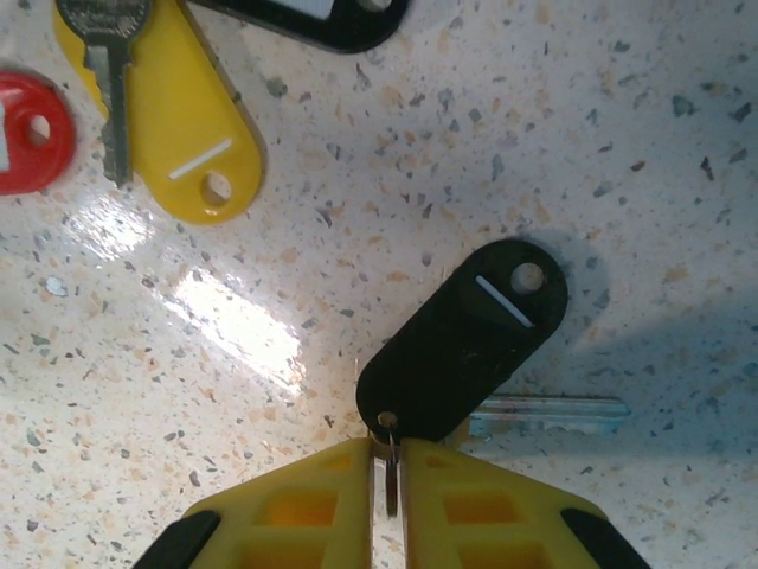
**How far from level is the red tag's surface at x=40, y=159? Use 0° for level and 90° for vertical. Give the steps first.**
Normal (right, down, forward): [0.02, 0.17, -0.98]
Up: [-0.08, 0.24, -0.97]
Result: 7 degrees

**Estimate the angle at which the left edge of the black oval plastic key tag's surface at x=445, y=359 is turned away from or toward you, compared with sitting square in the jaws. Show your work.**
Normal (right, down, forward): [-0.13, 0.21, -0.97]
Line between the fingertips: [1.00, -0.01, -0.01]
Result: 7 degrees away from me

